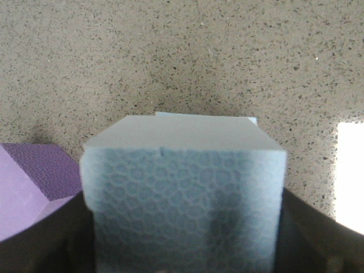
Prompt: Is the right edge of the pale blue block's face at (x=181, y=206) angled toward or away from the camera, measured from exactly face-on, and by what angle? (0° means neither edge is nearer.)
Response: 0°

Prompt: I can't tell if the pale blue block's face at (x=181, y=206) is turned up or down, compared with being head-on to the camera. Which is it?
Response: down

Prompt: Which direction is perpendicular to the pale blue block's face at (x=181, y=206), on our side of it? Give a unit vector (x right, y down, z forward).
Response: (0.00, 0.23, -0.97)

